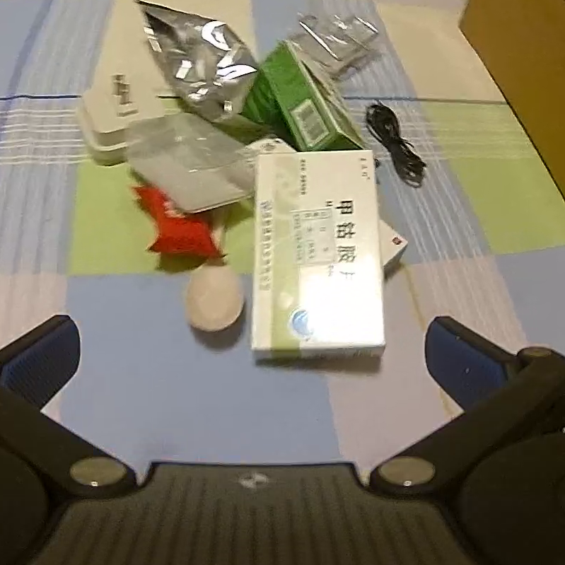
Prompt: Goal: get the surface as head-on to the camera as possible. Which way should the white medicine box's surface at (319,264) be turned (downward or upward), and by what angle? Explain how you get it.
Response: Normal (right, down, forward): (-0.08, -0.30, -0.95)
Result: turn it 20° down

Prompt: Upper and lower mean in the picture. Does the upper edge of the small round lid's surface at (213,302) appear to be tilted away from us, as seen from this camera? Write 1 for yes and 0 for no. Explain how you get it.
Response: Normal (right, down, forward): (0.08, -0.73, -0.68)
Result: 1

